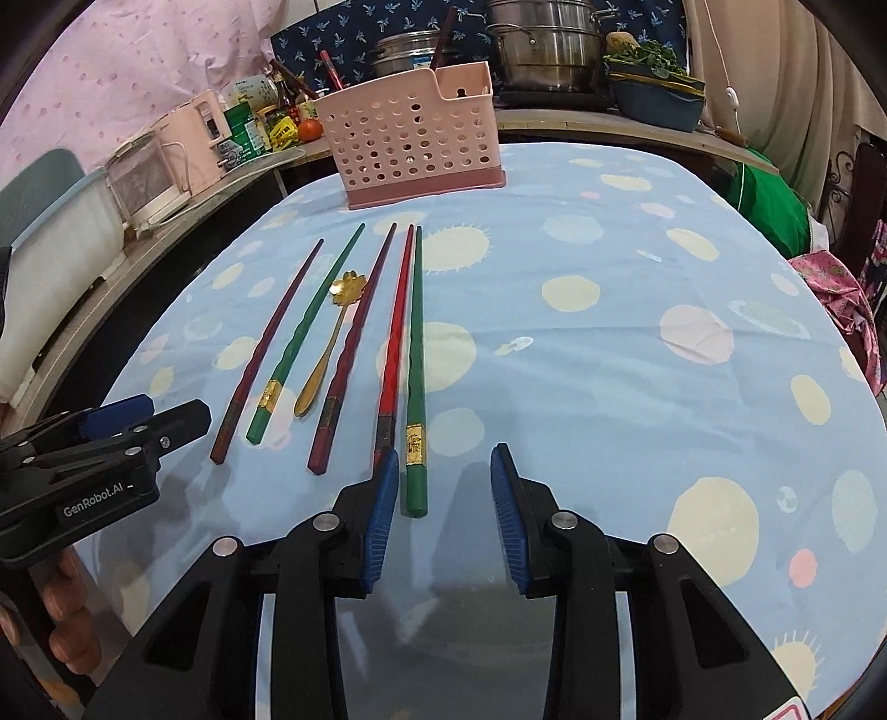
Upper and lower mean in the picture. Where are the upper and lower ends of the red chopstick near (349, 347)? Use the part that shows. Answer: (394, 223) and (314, 473)
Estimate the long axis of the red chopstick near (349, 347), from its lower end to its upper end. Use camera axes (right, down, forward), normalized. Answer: [0.04, -0.73, 0.69]
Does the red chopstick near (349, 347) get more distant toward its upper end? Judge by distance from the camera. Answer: yes
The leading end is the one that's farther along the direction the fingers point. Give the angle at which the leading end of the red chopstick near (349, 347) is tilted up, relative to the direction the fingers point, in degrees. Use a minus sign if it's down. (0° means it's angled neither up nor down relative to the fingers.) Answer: 34
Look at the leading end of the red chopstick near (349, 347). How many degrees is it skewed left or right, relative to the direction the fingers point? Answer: right by 3 degrees
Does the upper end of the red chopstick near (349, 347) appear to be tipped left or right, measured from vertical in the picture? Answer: right
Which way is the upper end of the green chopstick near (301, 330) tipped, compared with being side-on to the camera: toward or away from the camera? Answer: away
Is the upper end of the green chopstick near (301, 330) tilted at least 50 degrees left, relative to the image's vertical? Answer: no
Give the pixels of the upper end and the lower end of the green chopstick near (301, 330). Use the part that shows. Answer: (364, 223) and (251, 443)
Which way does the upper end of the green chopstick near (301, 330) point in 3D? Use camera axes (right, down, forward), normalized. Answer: [0.08, -0.73, 0.68]
